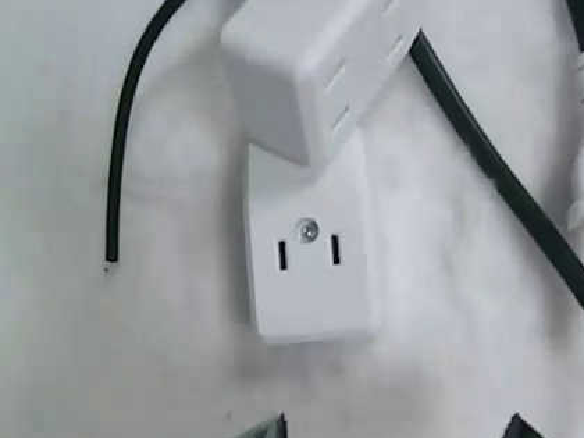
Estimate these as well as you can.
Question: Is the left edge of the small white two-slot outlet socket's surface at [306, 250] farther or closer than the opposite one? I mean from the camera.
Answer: Farther

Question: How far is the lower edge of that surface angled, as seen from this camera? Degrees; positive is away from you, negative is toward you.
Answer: -5

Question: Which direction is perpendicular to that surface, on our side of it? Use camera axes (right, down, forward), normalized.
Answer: [-0.25, -0.14, -0.96]

